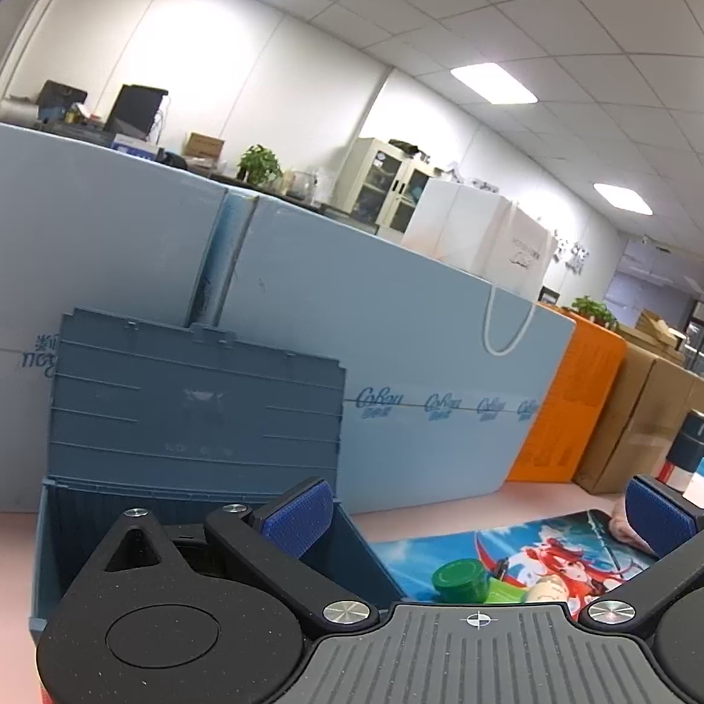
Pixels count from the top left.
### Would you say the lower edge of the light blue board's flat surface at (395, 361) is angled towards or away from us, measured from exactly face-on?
Away from us.

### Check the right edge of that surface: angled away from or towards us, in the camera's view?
Away from us.

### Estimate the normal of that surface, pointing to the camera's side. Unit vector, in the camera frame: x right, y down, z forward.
x=0.50, y=0.37, z=-0.78

